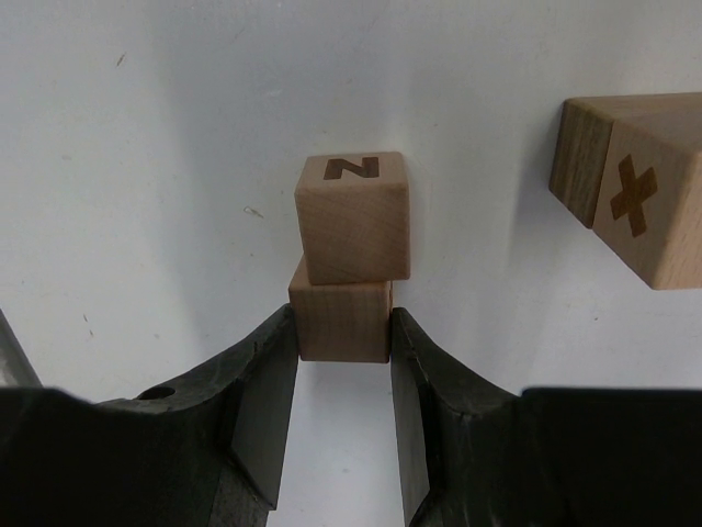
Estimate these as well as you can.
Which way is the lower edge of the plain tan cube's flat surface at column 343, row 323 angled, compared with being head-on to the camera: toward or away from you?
away
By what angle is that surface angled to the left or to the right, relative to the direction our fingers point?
left by 2 degrees
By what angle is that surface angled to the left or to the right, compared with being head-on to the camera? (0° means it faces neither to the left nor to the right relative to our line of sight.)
left by 6 degrees
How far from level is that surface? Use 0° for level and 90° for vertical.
2 degrees
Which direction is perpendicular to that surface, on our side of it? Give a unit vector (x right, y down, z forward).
(-0.07, 0.52, -0.85)
